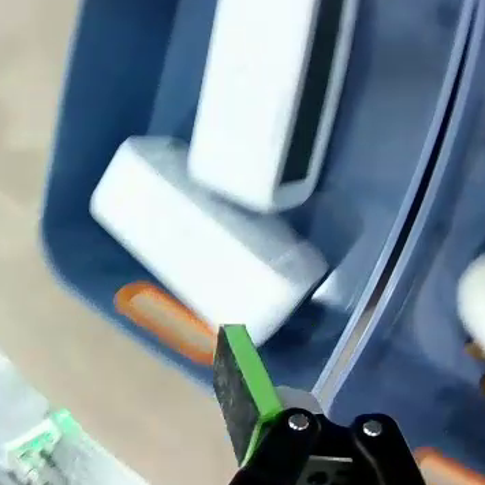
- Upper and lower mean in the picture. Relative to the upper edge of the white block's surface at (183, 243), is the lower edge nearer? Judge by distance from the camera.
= No
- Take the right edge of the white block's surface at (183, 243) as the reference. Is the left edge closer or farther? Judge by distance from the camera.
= Farther
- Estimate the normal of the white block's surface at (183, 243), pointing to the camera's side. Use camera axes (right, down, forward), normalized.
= x=-0.44, y=0.18, z=-0.88
